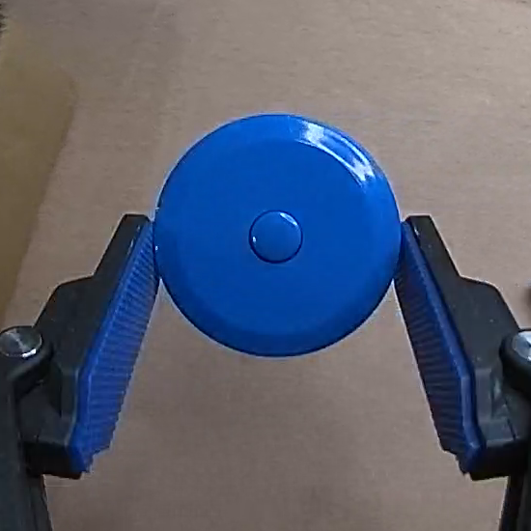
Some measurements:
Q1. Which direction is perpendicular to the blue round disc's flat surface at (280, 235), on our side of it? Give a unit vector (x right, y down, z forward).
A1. (-0.07, 0.16, -0.98)

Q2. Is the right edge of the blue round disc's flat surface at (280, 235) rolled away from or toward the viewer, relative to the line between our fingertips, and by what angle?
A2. toward the viewer by 3°

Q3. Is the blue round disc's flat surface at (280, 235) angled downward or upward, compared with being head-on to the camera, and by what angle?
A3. downward by 7°

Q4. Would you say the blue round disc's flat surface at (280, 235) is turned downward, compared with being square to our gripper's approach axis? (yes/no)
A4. no

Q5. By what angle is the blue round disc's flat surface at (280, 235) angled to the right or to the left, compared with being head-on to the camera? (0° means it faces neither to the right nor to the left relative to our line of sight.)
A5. to the left by 3°

